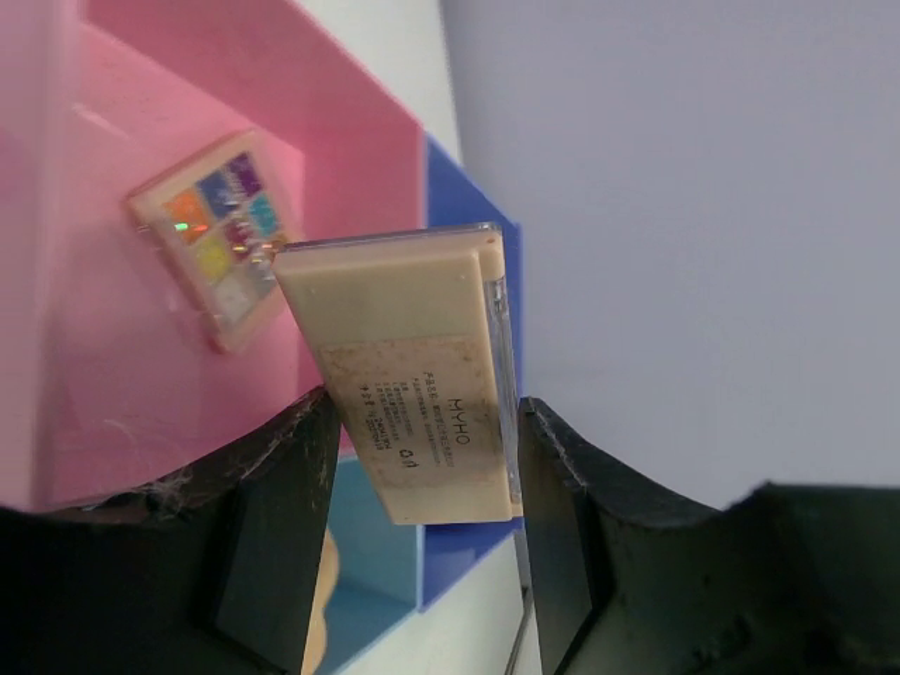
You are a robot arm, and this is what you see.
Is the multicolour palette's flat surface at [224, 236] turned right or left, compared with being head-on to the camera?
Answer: right
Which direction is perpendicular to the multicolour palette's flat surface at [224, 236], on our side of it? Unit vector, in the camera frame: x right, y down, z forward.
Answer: x=0.93, y=0.01, z=-0.37
